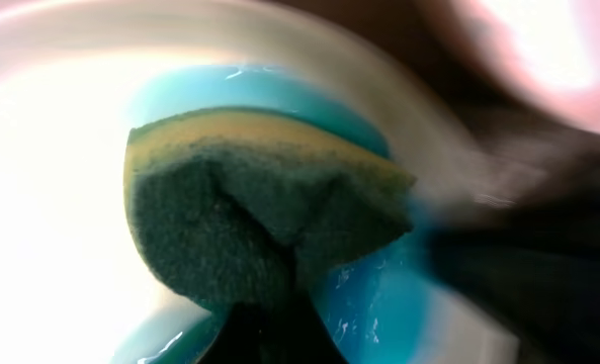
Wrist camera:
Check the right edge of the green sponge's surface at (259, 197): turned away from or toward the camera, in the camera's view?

away

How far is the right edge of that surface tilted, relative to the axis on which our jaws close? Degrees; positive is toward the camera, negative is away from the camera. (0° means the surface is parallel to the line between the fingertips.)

-13

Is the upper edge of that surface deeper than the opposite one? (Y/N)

N

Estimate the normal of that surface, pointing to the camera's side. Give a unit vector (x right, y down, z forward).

x=0.30, y=0.11, z=-0.95

